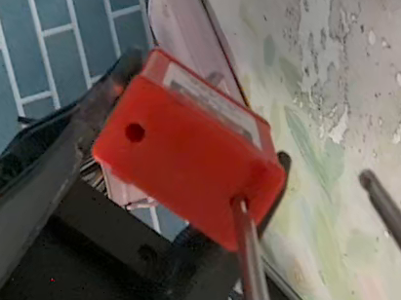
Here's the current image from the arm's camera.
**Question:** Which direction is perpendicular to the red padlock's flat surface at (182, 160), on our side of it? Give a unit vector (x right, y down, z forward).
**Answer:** x=-0.07, y=0.37, z=-0.92

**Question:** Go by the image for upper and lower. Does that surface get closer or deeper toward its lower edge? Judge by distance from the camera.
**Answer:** deeper

